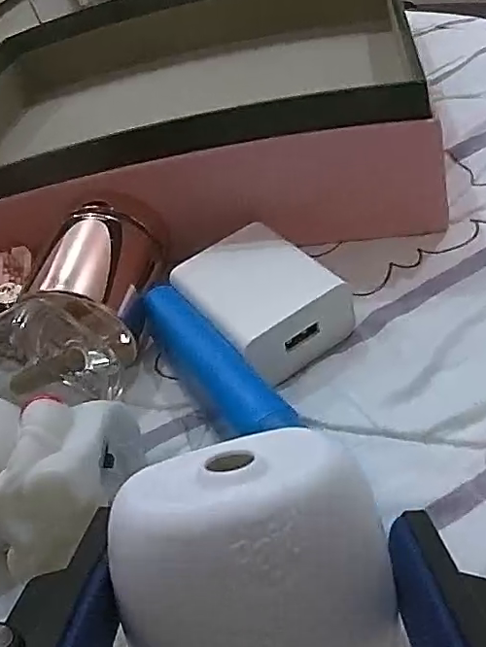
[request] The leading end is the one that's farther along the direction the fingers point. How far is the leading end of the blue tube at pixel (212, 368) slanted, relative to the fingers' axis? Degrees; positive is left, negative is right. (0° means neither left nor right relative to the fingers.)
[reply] 34
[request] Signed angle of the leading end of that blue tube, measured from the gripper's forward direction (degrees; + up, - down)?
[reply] 26
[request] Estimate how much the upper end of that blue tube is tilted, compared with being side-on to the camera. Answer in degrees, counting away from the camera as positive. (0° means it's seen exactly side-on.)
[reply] 45
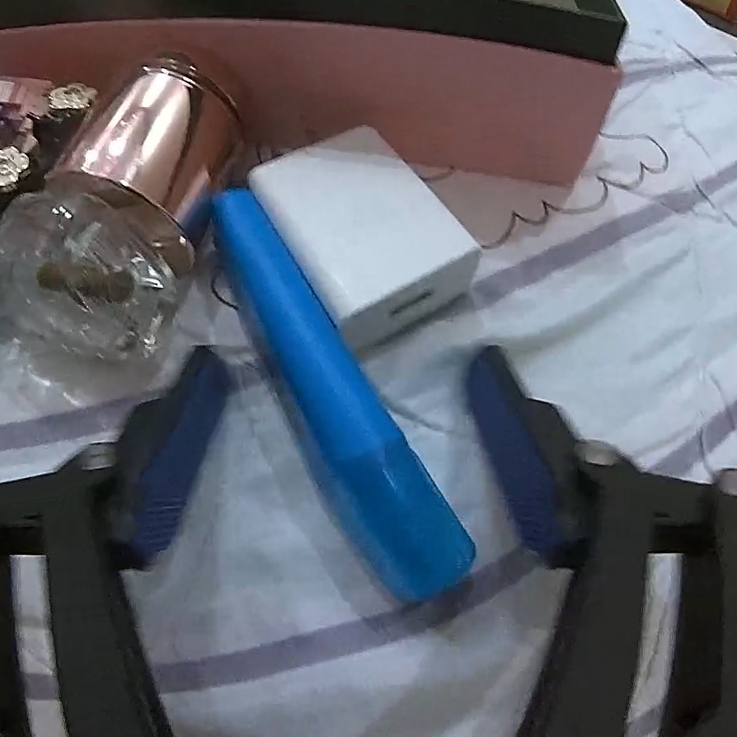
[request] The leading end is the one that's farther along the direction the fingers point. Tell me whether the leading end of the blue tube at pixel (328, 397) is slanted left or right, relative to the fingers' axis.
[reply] left
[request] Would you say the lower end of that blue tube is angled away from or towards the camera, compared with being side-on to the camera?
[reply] towards
